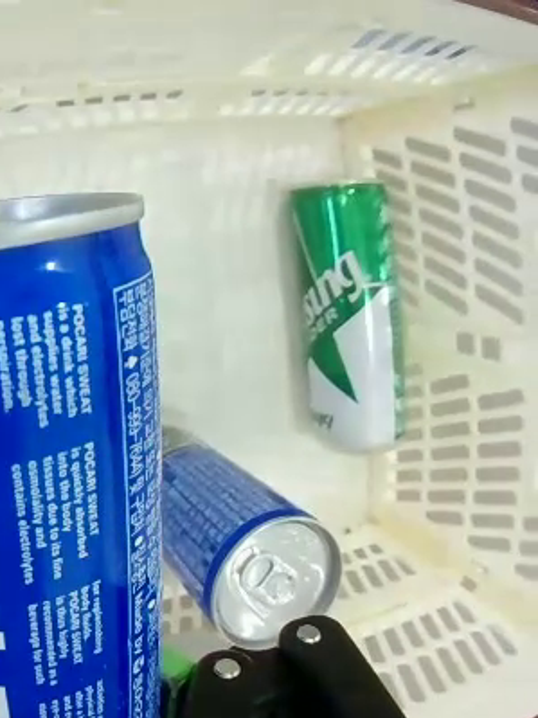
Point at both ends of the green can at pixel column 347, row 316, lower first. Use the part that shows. column 353, row 450 and column 331, row 183
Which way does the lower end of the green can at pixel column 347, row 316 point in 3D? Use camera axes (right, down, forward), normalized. (0.07, 0.99, 0.15)
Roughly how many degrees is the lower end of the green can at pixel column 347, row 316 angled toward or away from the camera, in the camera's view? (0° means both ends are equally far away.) away by 6°
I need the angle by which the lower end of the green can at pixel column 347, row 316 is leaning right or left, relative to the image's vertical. right by 5°
